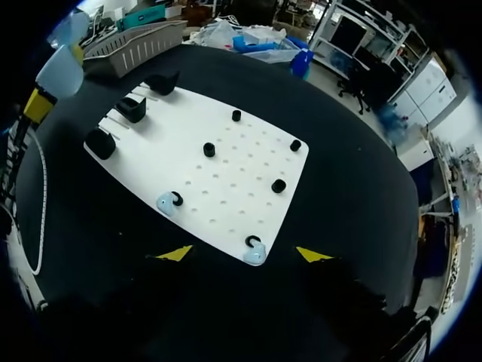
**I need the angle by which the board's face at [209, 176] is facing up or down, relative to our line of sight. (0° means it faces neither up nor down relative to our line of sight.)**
up by 23 deg

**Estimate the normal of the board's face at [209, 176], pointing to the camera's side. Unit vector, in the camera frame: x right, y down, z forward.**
x=0.14, y=-0.37, z=-0.92

